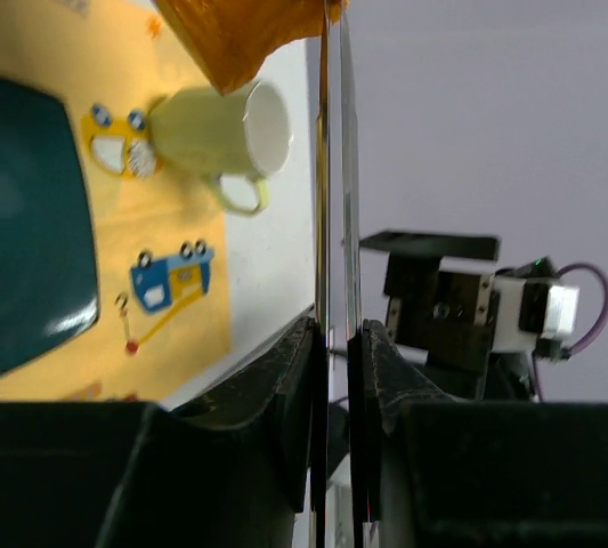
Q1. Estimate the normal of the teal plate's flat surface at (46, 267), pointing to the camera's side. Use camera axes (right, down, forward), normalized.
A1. x=0.90, y=0.08, z=-0.43

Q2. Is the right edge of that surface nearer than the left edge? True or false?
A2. False.

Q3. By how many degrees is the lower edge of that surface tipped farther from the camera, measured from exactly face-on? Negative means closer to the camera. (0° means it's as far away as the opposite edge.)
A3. 5

